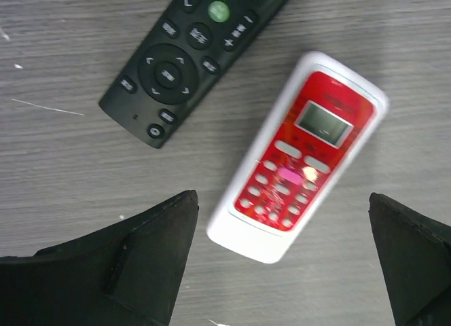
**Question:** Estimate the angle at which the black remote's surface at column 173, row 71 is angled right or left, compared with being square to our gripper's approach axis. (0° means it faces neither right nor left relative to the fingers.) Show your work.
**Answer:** Normal (right, down, forward): x=-0.15, y=0.41, z=-0.90
Fingers: x=0.13, y=-0.76, z=0.63
Result: right by 2 deg

